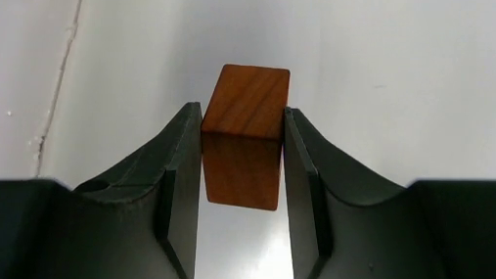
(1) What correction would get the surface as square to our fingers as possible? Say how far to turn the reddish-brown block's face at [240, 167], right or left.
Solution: Turn it 9° right
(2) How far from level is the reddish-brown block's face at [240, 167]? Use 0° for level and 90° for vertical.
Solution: 48°
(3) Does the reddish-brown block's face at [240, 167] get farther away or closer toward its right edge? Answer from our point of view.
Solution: Closer
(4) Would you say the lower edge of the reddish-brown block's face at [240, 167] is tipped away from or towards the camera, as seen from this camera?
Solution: Away
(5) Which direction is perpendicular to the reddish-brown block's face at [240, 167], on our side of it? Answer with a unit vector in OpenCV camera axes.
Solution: [-0.14, 0.72, -0.68]
